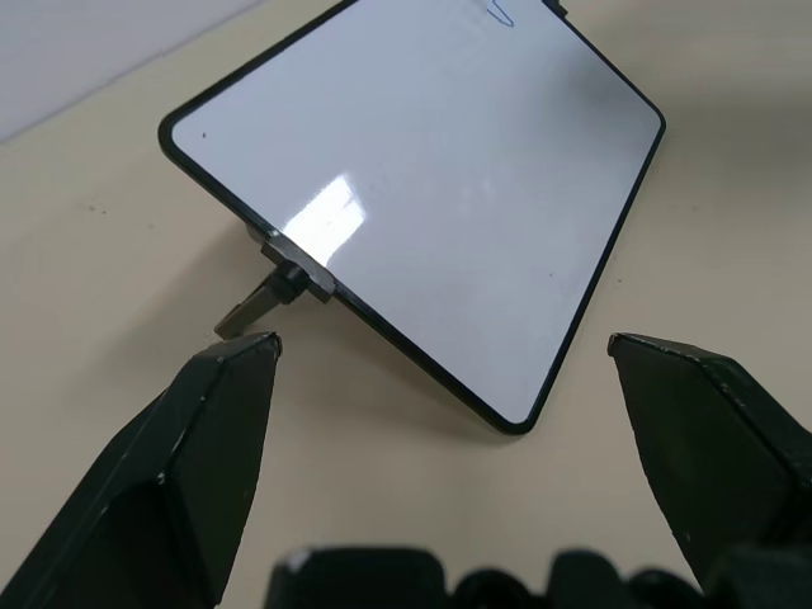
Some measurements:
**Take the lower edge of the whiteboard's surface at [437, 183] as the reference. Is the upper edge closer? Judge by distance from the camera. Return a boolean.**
false

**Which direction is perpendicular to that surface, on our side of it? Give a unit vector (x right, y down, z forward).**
(0.41, -0.31, -0.86)

